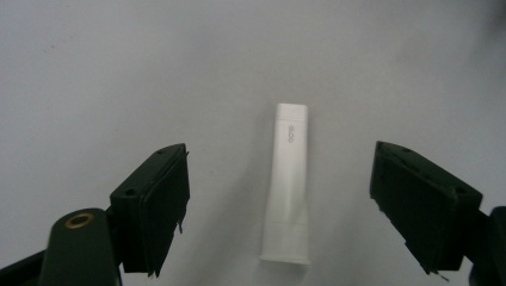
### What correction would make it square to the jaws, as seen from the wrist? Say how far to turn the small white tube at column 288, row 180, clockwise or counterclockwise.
Turn it CCW by 6 degrees.

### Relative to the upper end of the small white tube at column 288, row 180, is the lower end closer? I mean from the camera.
Yes.

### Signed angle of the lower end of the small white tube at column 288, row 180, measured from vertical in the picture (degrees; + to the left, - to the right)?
2

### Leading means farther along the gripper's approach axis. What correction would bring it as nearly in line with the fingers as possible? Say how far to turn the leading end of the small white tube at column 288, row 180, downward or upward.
Turn it down by 53 degrees.

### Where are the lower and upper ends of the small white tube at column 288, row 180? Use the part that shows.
column 285, row 262 and column 291, row 104

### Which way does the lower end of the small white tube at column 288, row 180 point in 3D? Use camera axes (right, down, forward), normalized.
(-0.09, 0.94, -0.34)

